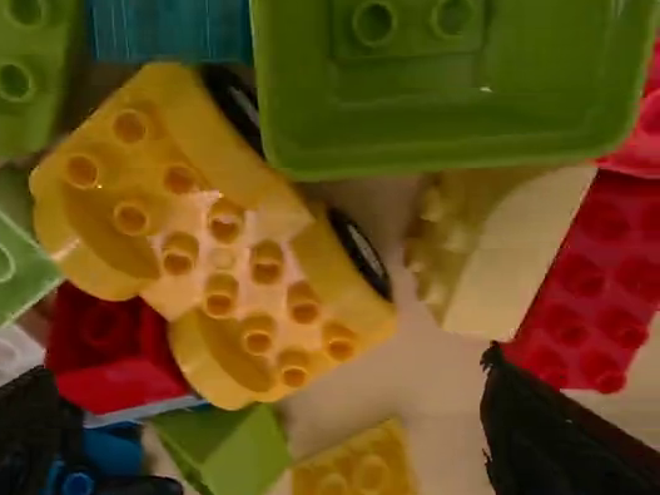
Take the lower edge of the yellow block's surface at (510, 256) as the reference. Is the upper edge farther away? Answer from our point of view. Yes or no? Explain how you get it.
Normal (right, down, forward): [0.07, 0.48, -0.88]
Result: No.
